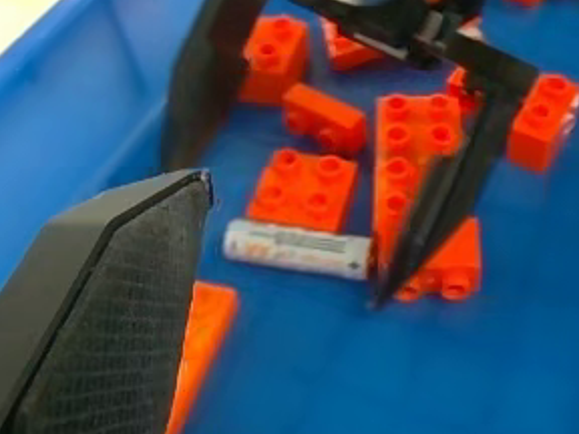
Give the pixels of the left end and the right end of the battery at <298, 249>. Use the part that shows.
<223, 237> and <371, 261>
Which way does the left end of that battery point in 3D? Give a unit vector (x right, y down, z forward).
x=-0.94, y=-0.15, z=0.32
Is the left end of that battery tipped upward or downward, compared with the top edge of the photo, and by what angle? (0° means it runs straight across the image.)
9° upward
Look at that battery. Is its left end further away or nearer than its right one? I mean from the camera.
further away
